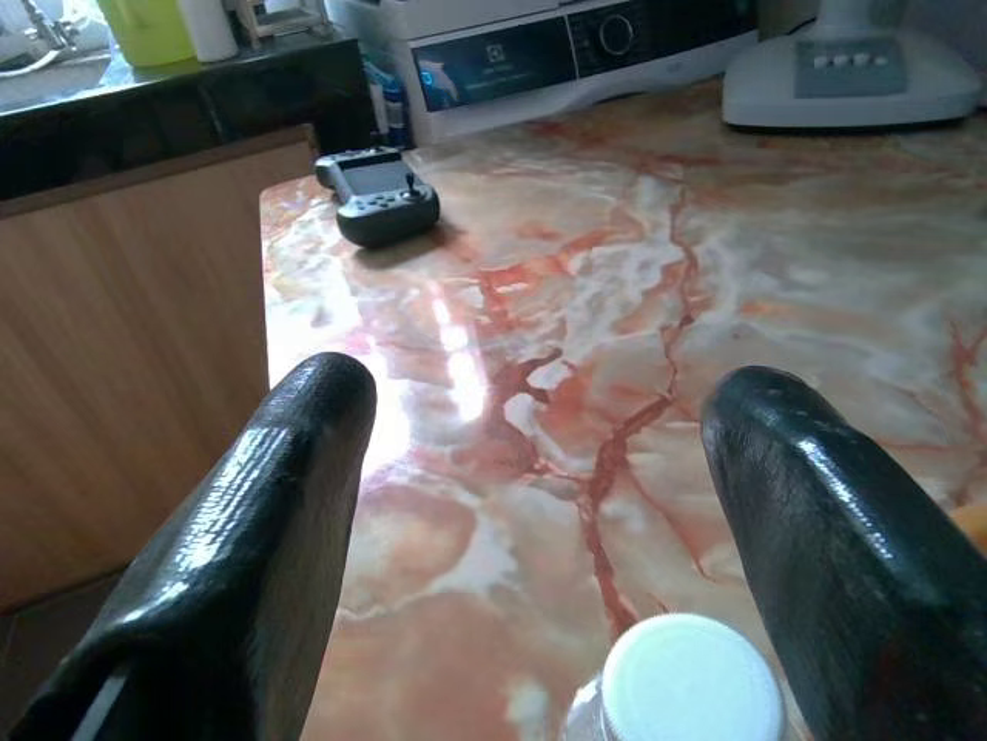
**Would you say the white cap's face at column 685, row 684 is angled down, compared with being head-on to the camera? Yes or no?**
No

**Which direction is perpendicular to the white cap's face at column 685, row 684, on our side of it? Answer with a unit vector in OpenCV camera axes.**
x=-0.16, y=-0.80, z=-0.58

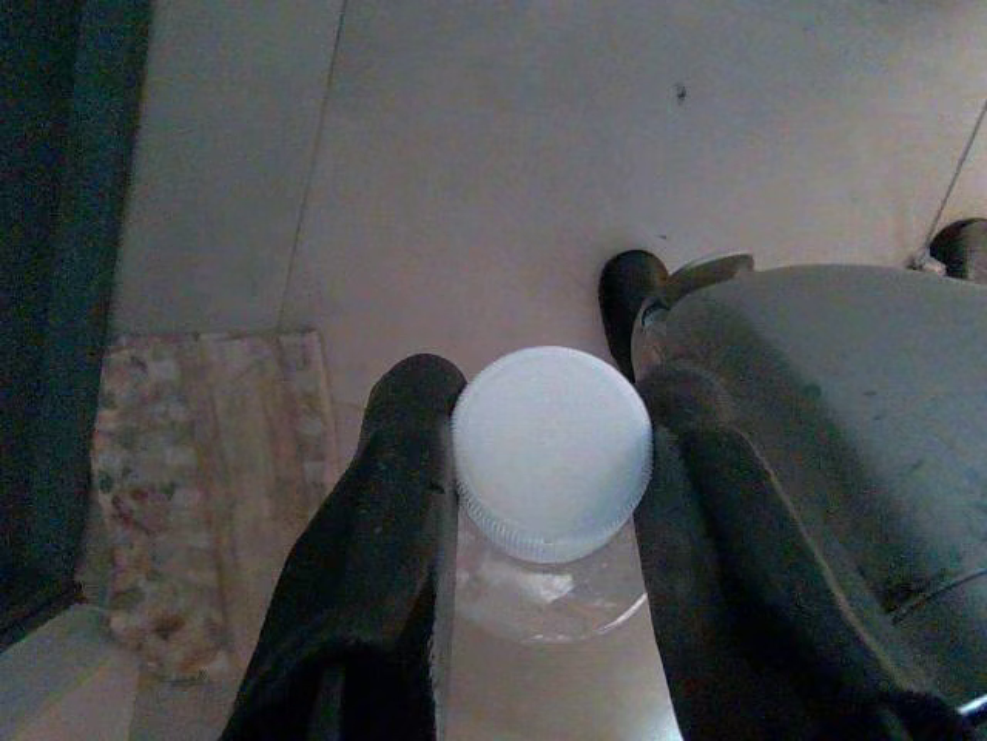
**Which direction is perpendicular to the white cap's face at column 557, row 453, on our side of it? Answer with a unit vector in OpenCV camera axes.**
x=-0.02, y=-0.26, z=-0.96

